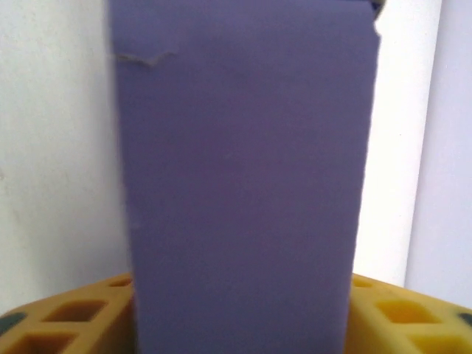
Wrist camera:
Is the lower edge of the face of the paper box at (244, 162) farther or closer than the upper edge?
Farther
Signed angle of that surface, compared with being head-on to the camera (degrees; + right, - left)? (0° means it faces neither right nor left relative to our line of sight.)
8
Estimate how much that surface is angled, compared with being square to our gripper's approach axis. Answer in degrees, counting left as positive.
-7
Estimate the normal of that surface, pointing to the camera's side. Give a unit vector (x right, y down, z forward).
[0.10, 0.22, -0.97]
